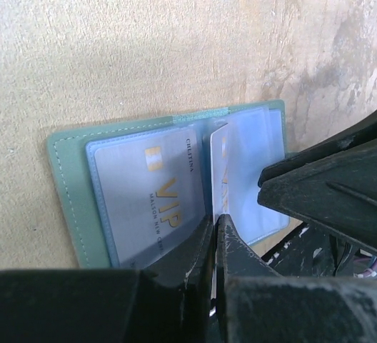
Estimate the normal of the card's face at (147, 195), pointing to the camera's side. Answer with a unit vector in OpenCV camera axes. x=0.60, y=0.13, z=-0.79
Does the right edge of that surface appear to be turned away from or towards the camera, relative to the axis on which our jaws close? away
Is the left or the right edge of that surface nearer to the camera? left
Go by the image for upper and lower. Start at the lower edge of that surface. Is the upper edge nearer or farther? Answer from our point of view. nearer
